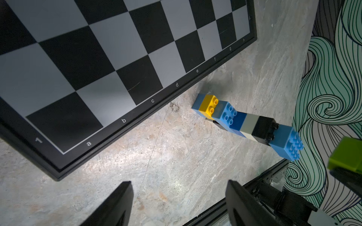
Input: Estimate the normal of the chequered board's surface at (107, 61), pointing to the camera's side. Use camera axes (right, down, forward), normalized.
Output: [0.54, 0.18, -0.82]
